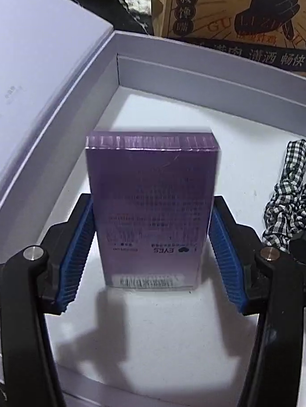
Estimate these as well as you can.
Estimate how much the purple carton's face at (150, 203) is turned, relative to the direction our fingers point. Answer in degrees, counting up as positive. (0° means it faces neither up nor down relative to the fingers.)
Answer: -2
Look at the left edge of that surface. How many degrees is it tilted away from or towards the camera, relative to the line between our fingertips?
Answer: 0 deg.
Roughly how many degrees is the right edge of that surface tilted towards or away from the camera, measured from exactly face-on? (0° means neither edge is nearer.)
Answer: 1 deg away.
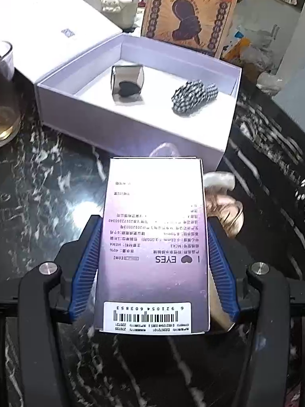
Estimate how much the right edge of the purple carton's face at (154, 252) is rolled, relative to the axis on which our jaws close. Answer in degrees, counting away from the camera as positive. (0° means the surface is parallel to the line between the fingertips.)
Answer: -1
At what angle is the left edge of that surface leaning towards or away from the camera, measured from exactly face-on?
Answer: 0 deg.
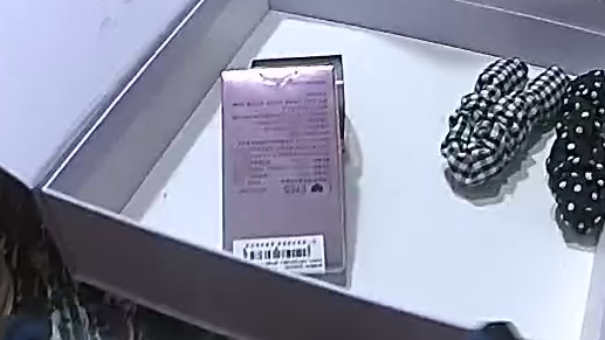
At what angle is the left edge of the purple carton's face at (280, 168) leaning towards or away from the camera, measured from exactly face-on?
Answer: 3 deg away.
